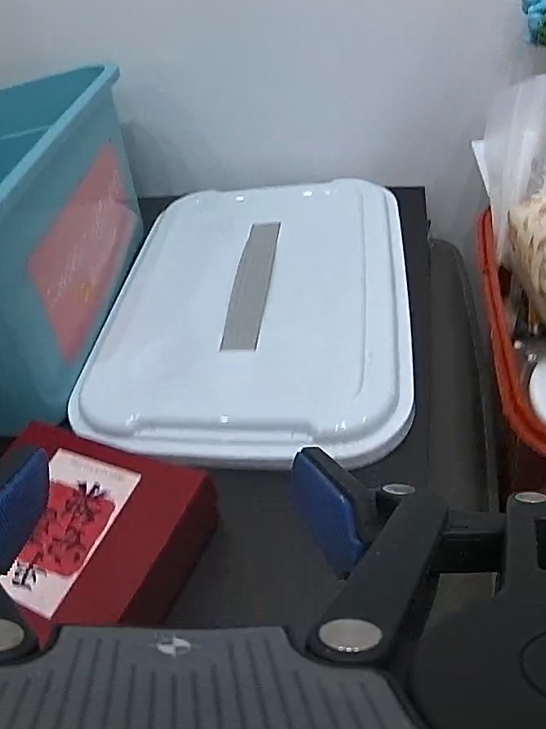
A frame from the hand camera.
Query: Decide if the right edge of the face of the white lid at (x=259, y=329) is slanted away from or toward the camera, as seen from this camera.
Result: toward the camera
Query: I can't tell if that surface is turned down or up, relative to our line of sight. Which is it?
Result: up
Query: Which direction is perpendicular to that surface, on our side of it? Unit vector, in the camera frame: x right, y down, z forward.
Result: (-0.14, -0.71, -0.70)
